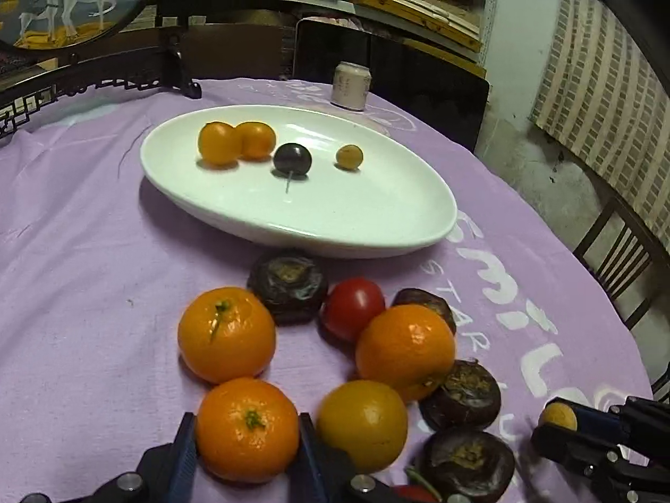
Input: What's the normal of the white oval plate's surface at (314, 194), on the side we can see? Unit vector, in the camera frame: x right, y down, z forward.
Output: [0.27, -0.75, -0.61]
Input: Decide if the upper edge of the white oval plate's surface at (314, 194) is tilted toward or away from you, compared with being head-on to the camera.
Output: Away
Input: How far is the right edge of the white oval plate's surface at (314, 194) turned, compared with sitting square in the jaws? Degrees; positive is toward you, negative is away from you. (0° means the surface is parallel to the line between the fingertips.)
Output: -3
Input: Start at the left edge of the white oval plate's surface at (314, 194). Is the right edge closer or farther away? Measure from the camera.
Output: Farther away
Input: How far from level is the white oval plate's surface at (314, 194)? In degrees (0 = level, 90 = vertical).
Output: 2°
